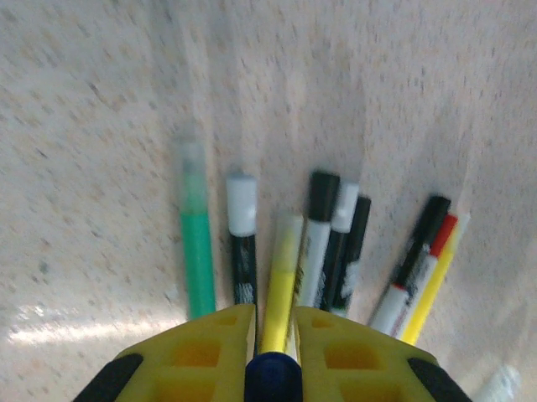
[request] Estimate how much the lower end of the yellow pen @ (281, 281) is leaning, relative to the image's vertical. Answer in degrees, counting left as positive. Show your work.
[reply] Ends: lower (271, 354); upper (291, 214)
Result: 8
